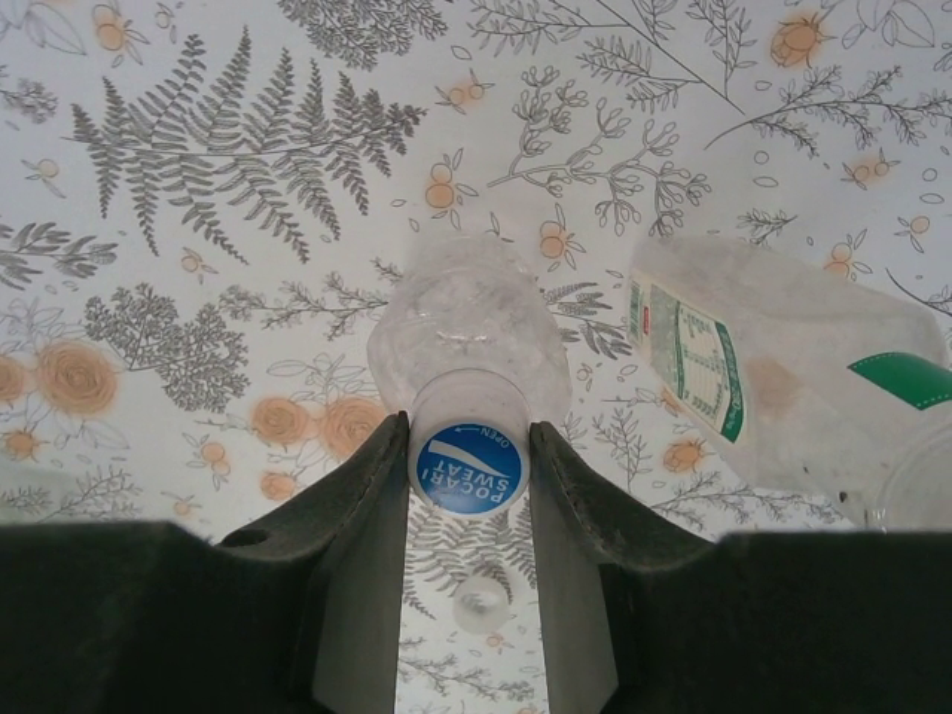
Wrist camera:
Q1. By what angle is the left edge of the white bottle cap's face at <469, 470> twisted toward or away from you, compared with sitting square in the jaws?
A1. 2° toward

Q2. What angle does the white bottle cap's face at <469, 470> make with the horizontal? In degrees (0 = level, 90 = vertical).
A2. 5°

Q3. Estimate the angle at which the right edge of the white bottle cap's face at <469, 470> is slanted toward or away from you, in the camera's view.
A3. 1° away

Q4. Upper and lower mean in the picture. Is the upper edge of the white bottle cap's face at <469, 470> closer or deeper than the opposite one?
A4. closer

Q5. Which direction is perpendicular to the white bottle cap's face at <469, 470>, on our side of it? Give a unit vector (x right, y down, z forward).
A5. (0.02, 0.24, -0.97)

